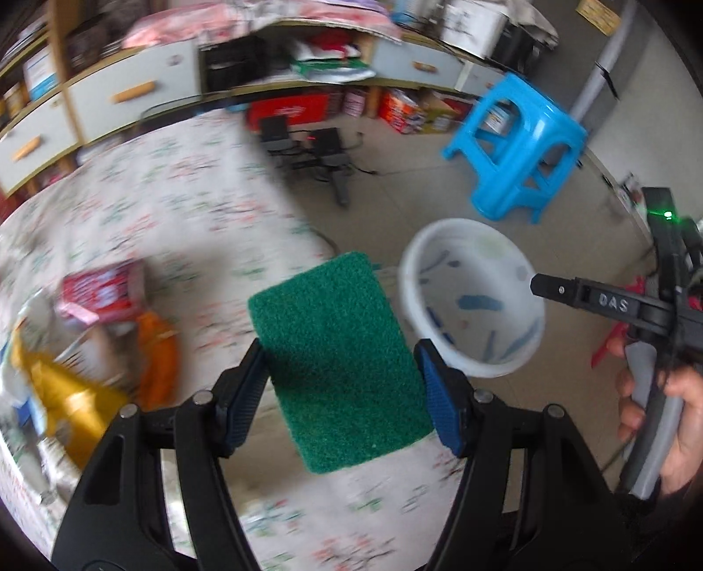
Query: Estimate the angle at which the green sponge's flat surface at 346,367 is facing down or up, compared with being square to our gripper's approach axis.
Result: Up by 32 deg.
